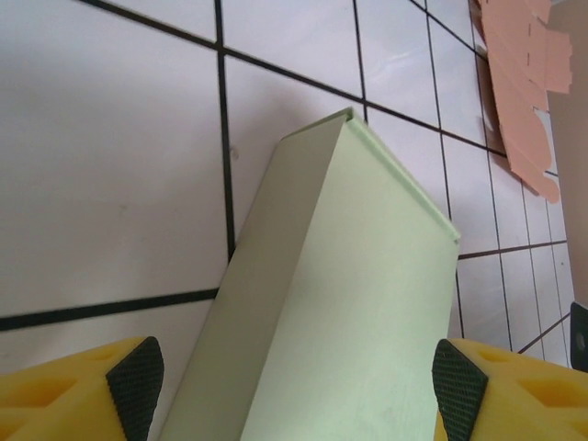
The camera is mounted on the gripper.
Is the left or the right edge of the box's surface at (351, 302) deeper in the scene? right
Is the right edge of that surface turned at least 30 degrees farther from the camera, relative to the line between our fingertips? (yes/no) yes
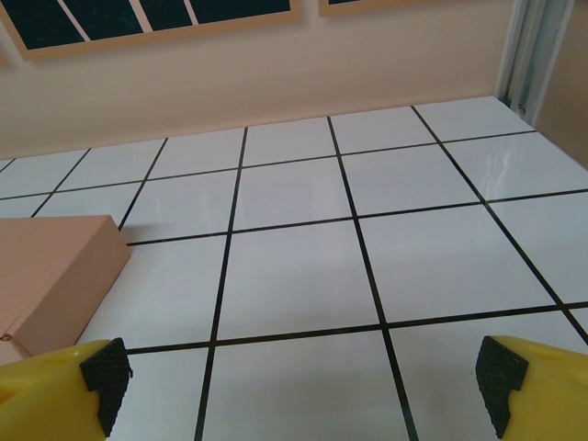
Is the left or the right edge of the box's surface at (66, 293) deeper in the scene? right
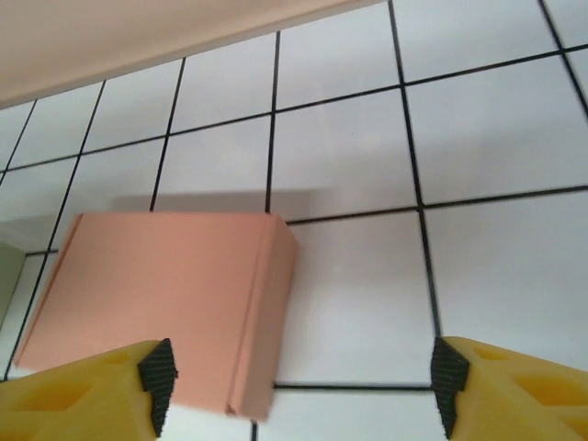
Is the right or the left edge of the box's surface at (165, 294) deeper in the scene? left
